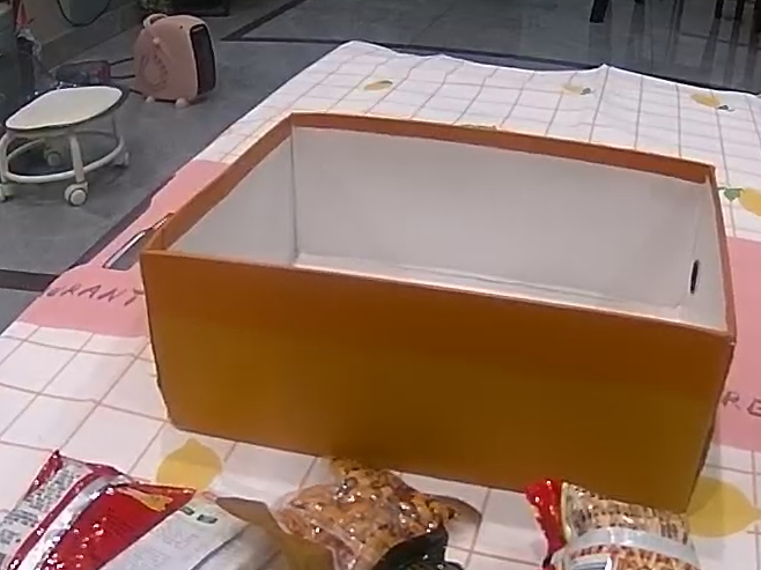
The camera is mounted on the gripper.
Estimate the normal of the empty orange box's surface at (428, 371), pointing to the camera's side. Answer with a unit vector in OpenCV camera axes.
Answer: x=-0.28, y=0.49, z=-0.83
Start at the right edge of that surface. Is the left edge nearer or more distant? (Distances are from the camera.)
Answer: More distant
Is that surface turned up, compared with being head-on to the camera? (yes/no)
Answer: No
